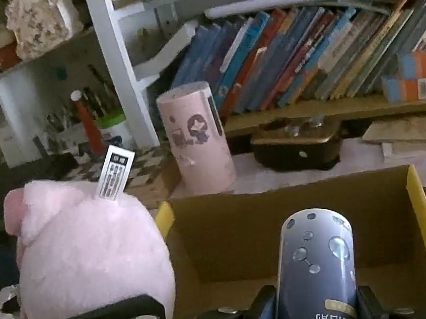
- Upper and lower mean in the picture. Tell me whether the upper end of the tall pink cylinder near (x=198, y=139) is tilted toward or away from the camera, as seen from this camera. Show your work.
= Ends: upper (x=181, y=86); lower (x=216, y=193)
Axis, lower to upper (right, down, forward): [-0.30, -0.88, -0.38]
Result: Toward.
